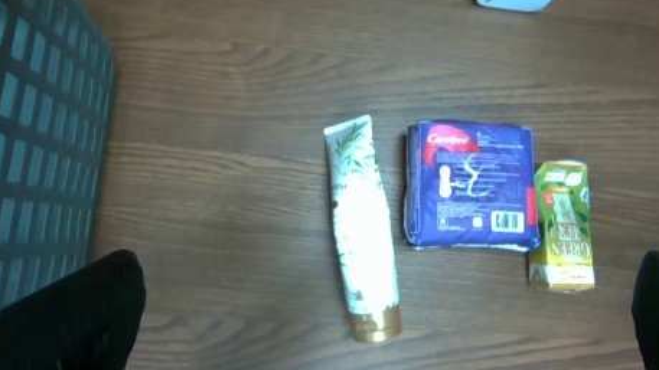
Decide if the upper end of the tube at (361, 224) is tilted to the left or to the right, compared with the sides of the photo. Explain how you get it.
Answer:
Ends: upper (346, 118); lower (379, 341)
Result: To the left
